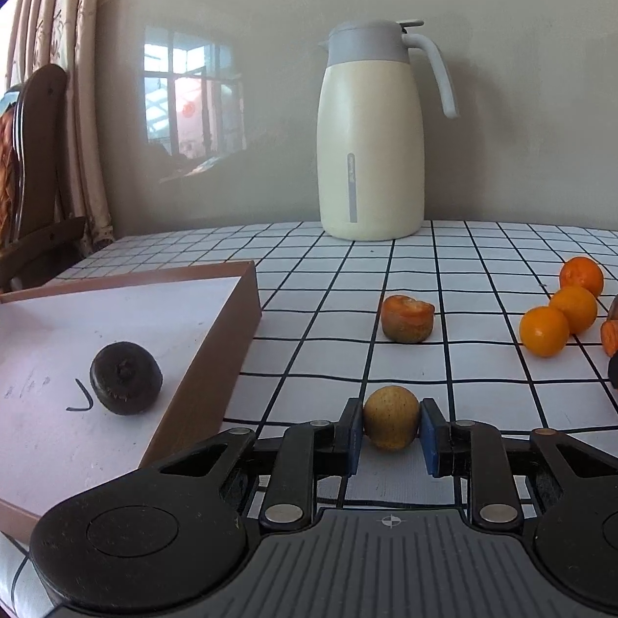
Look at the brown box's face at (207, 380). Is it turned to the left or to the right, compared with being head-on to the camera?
Right.
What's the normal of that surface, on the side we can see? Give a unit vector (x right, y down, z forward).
[0.99, -0.01, -0.11]
